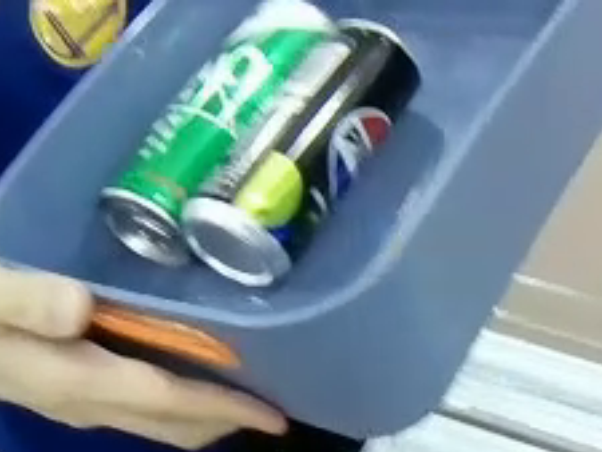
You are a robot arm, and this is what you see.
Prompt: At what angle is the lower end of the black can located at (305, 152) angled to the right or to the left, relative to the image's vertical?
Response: 40° left.

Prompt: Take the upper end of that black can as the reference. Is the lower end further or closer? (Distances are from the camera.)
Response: Closer.

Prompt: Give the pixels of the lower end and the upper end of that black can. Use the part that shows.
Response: (214, 269) and (403, 40)

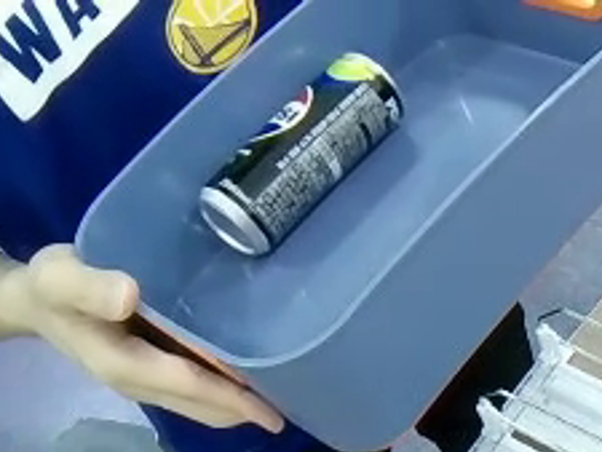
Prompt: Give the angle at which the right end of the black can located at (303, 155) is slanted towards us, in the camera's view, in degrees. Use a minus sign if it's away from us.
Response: -20

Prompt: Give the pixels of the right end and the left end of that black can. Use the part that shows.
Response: (389, 76) and (222, 238)

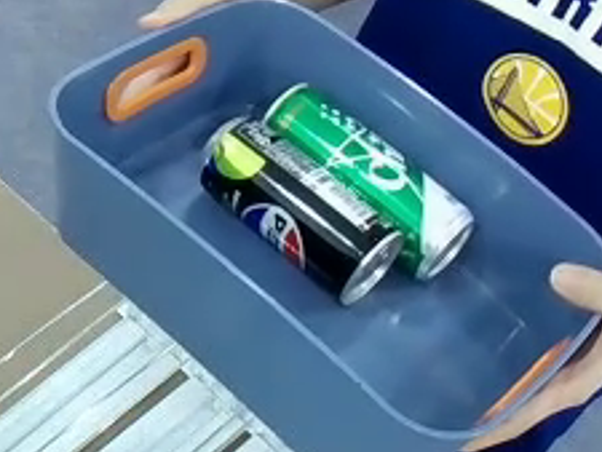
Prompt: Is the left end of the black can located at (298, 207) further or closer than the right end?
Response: Further.

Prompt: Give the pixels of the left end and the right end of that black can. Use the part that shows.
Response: (212, 139) and (381, 277)

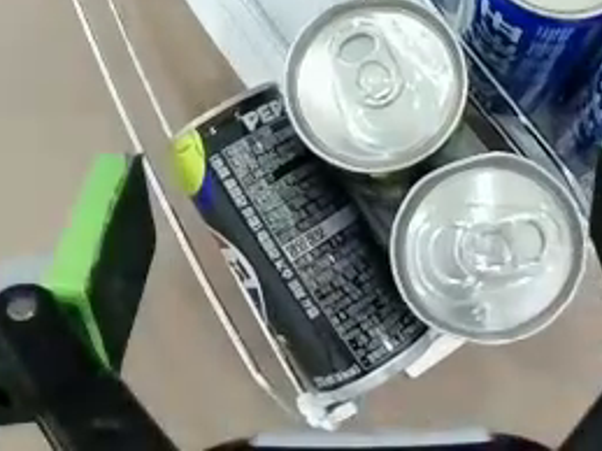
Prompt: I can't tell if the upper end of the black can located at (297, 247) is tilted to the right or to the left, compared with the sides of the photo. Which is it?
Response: Left.

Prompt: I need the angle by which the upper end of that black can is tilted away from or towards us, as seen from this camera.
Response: 2° towards.

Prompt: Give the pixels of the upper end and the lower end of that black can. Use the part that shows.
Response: (220, 106) and (379, 384)

